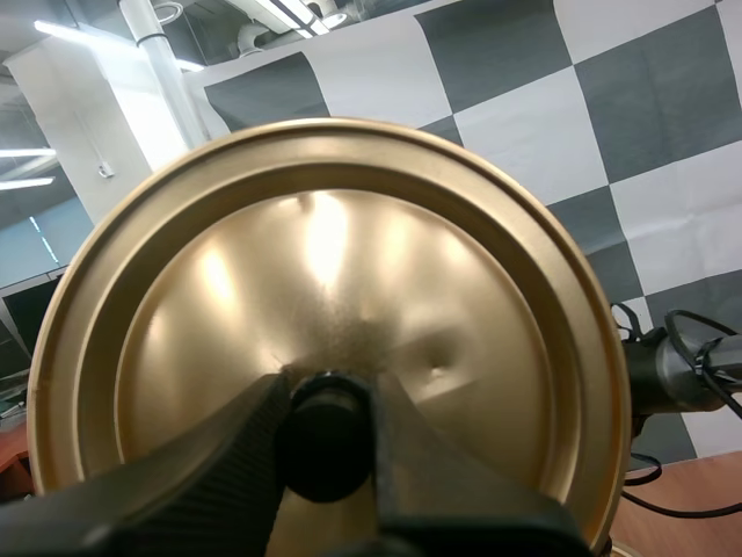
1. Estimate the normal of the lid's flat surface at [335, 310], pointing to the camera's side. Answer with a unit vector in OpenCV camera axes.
x=0.01, y=-0.05, z=-1.00
